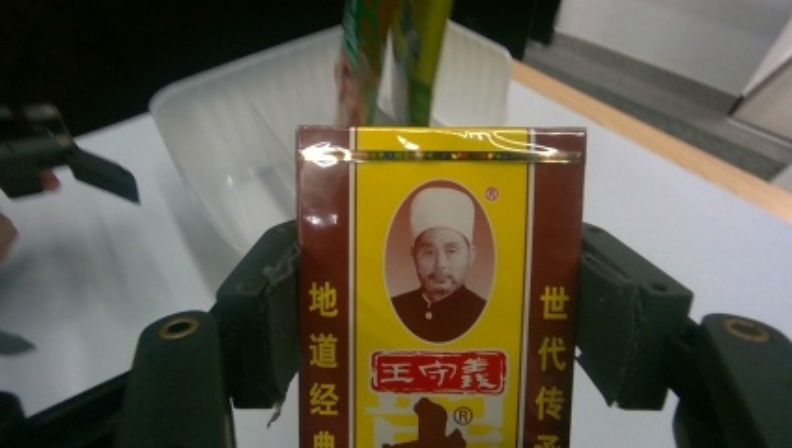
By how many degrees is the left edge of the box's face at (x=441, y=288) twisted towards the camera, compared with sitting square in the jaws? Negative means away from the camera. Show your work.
Normal (right, down, forward): x=-0.02, y=0.05, z=-1.00
Line between the fingertips: x=1.00, y=0.01, z=0.01
Result: -2
